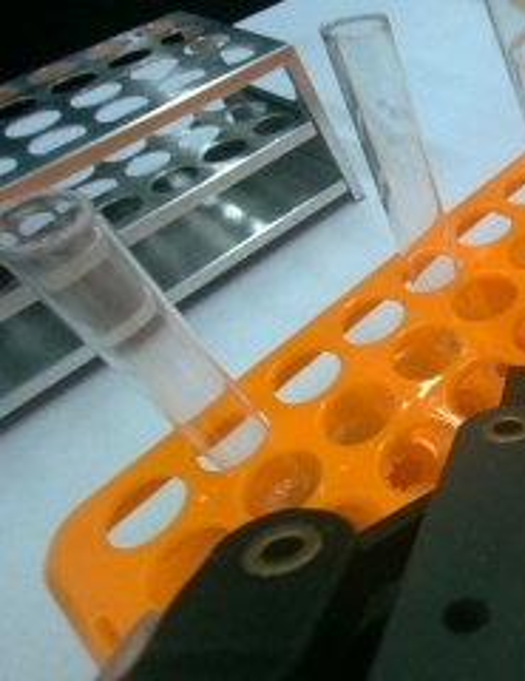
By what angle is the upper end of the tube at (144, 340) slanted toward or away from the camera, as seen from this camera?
40 deg toward the camera.
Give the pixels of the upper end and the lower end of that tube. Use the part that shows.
(15, 203) and (249, 455)
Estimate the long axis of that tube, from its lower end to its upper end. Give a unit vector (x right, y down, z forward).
(-0.38, -0.63, -0.67)
